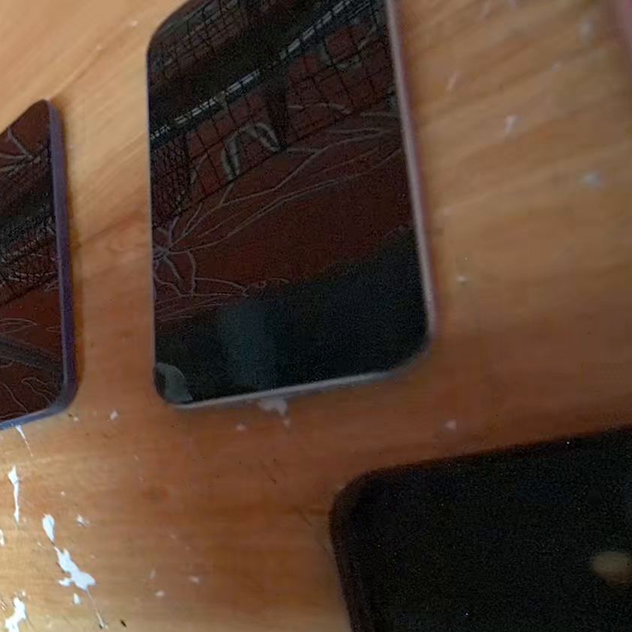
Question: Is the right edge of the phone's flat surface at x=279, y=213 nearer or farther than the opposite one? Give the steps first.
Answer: Normal (right, down, forward): (-0.28, -0.32, -0.91)
Result: Nearer.

